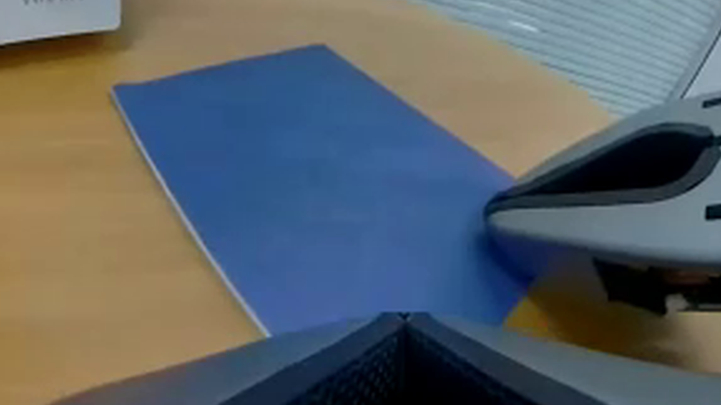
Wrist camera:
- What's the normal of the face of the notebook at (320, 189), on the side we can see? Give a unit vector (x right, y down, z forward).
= [0.19, -0.68, -0.71]
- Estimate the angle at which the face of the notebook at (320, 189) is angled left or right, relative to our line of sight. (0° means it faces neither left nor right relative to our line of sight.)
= right by 10°
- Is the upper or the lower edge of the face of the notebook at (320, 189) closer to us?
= the lower edge
